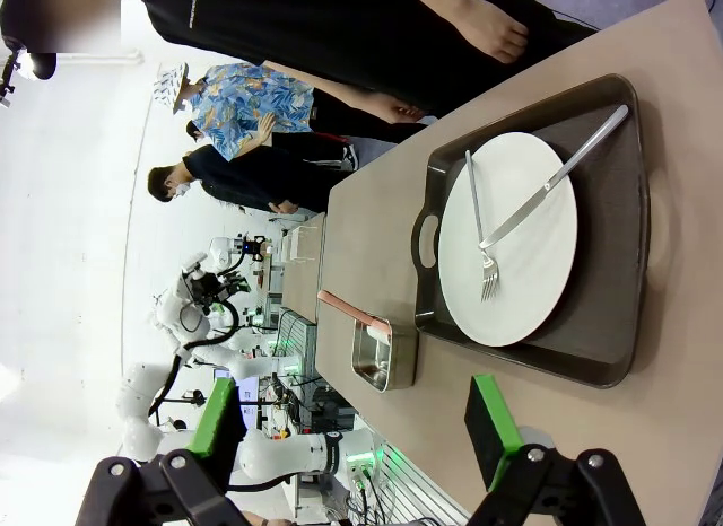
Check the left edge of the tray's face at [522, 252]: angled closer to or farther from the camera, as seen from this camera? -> farther from the camera
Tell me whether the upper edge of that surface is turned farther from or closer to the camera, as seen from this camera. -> farther from the camera
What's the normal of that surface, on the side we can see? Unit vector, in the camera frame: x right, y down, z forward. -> x=-0.91, y=-0.08, z=-0.41
